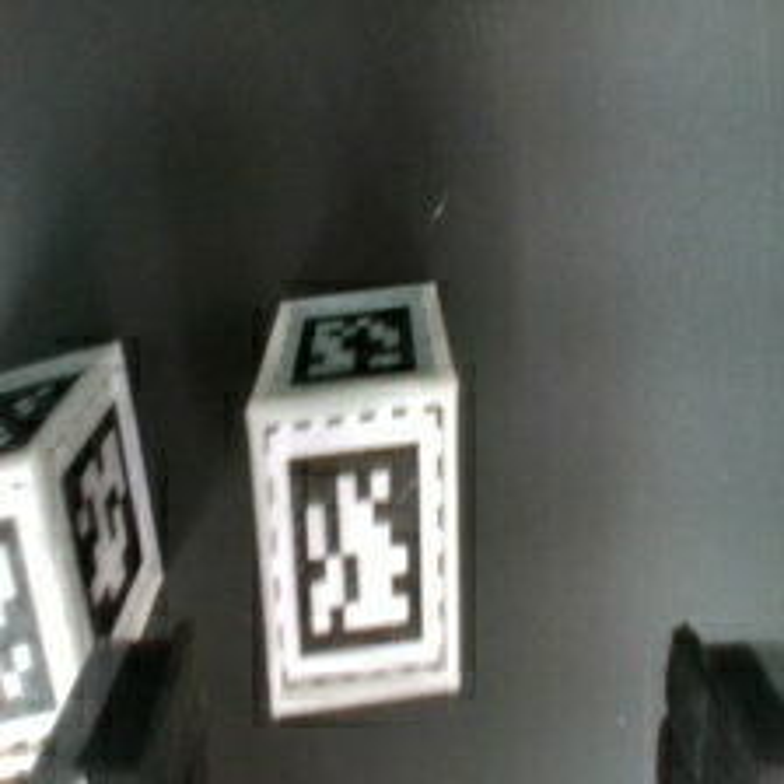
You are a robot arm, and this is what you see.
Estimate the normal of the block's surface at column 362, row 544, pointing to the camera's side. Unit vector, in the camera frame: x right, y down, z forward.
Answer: x=0.04, y=0.35, z=-0.94
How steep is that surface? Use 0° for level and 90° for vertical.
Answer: 0°
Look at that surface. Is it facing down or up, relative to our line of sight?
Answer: down
